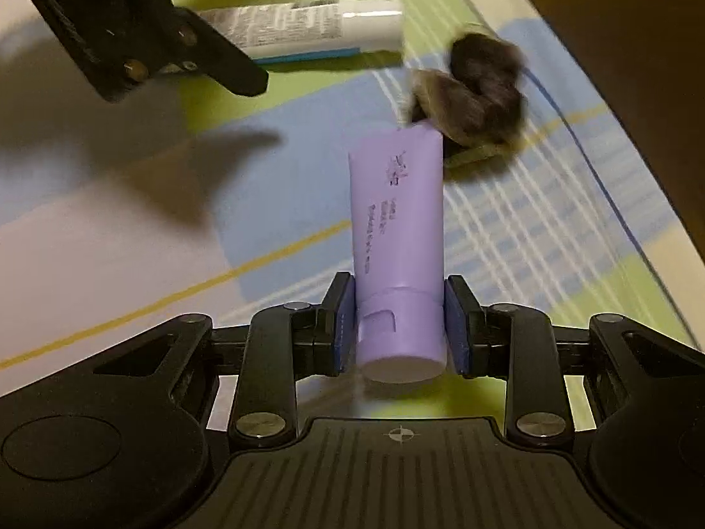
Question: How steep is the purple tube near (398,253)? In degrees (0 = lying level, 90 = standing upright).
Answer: 14 degrees

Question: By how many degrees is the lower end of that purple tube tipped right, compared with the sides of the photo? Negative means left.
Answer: 3

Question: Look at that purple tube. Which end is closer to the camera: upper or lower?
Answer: The lower end

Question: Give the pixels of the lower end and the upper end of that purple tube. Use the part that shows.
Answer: (404,383) and (391,122)

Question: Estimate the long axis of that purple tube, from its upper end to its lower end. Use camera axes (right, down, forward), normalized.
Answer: x=-0.01, y=0.87, z=-0.49

